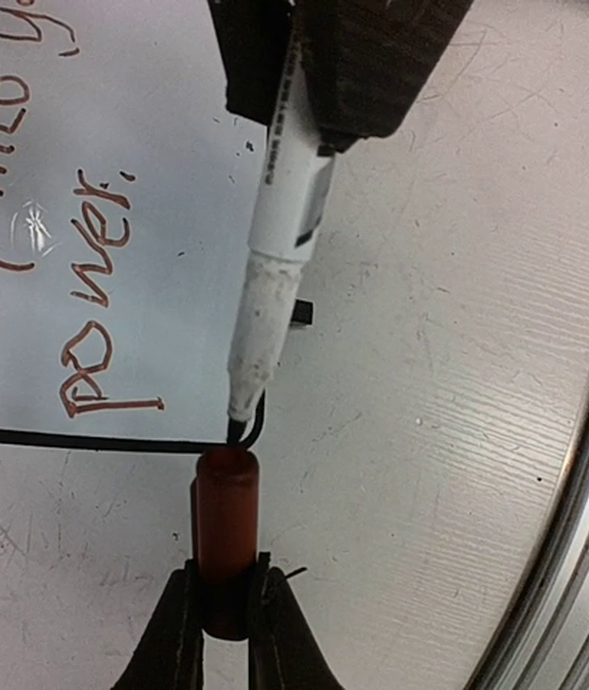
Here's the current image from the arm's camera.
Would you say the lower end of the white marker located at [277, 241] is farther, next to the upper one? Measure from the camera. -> yes
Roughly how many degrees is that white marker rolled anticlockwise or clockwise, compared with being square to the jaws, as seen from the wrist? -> clockwise by 9°
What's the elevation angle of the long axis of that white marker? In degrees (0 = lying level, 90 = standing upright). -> 33°
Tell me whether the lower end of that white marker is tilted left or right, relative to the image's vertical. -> left
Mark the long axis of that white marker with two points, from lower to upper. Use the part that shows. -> [239, 444] and [312, 38]
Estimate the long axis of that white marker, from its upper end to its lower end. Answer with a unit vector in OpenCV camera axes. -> (-0.20, 0.89, 0.40)
